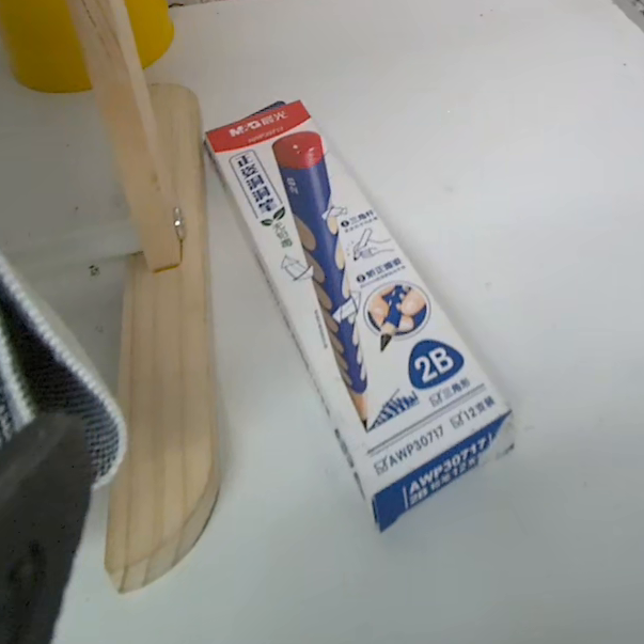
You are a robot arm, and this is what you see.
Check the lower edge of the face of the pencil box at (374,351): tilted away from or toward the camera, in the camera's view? Toward.
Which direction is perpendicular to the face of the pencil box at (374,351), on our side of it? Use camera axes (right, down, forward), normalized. [-0.14, -0.59, -0.80]
